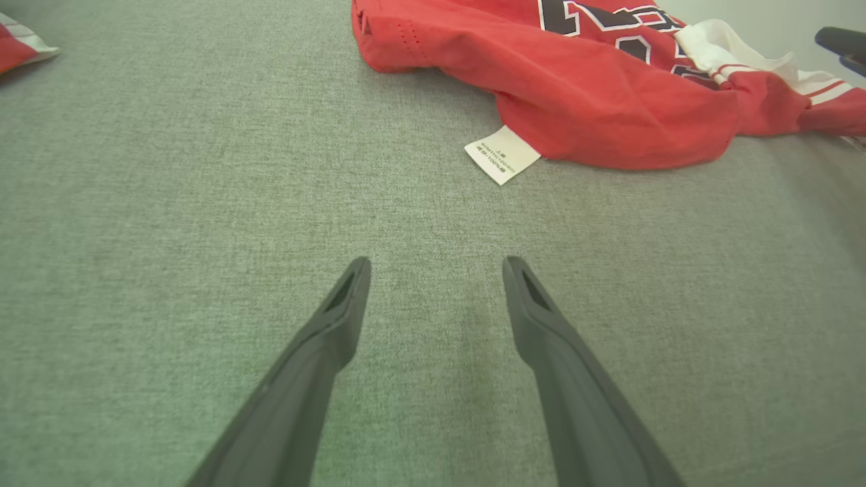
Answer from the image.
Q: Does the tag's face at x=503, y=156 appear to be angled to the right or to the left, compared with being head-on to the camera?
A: right
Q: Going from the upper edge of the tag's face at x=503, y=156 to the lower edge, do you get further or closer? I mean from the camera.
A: closer
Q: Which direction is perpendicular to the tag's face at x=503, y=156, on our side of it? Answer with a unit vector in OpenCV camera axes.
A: [0.16, -0.47, -0.87]
